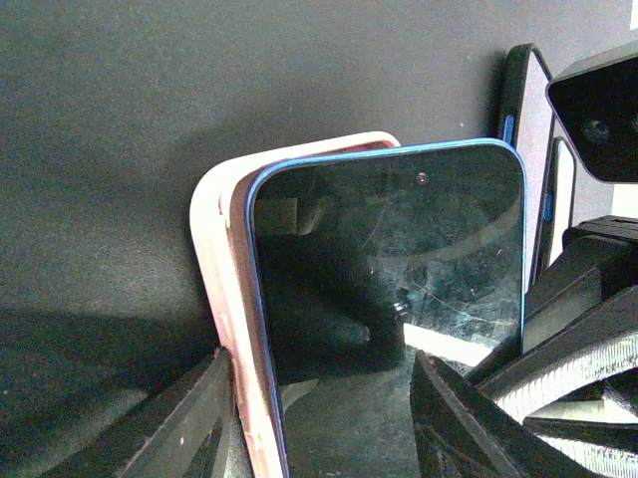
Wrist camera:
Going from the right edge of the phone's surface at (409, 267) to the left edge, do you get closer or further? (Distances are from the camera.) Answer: closer
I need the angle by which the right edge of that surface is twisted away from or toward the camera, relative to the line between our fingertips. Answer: away by 17°
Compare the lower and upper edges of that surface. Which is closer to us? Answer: upper
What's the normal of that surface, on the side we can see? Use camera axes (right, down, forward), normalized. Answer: (0.28, 0.22, -0.93)
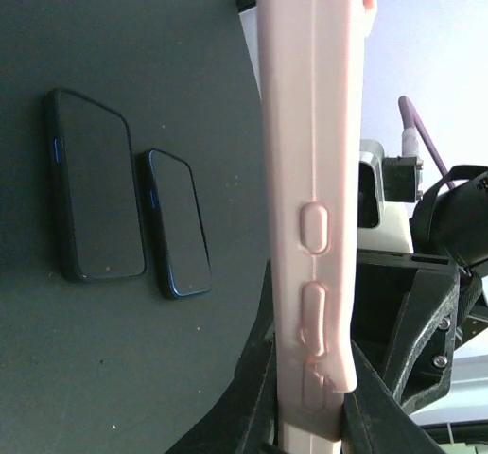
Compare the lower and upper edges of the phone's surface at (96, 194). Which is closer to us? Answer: lower
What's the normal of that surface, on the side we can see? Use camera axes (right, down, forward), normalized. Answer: (0.88, -0.22, -0.42)
